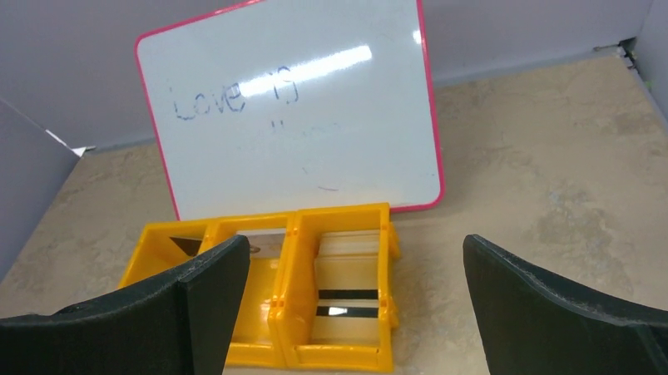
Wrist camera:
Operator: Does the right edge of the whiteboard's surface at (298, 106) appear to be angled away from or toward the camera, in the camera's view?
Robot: toward the camera
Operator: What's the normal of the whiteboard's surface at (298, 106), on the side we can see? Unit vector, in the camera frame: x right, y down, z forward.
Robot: (-0.32, 0.18, -0.93)
